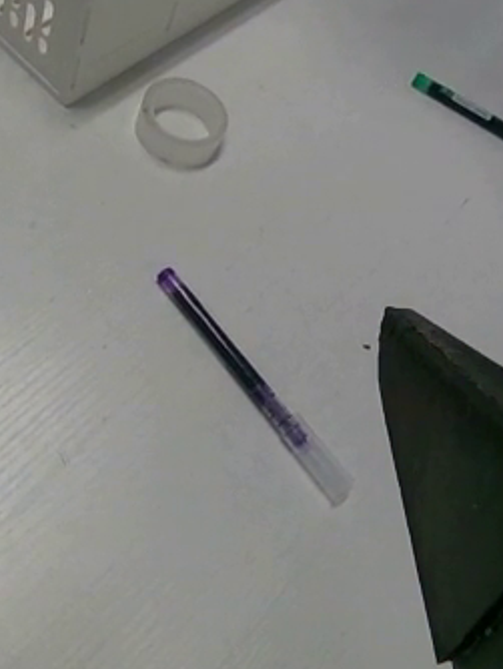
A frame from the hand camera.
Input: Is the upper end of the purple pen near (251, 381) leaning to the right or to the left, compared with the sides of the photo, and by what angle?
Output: to the left by 39°
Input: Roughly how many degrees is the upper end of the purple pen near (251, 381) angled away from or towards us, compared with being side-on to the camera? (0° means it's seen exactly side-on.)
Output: away from us by 1°
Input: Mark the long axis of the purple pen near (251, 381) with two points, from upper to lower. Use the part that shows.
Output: (162, 271) and (347, 497)
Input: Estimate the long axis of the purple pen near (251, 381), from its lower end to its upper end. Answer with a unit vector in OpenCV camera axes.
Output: x=-0.64, y=-0.77, z=0.07
